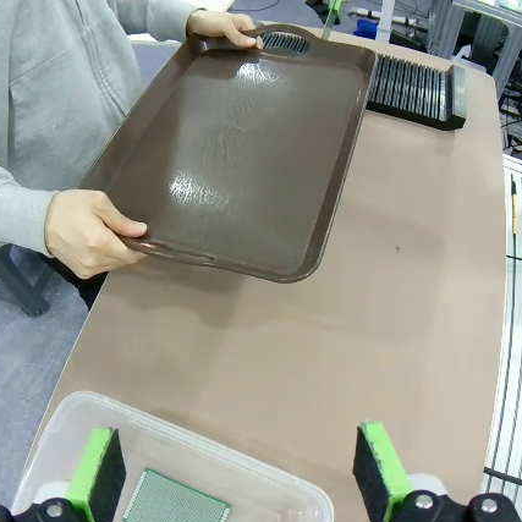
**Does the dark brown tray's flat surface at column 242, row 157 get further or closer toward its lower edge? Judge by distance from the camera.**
Closer.

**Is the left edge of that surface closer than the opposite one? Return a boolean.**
False

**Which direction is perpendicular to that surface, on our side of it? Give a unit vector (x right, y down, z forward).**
(-0.12, -0.46, -0.88)

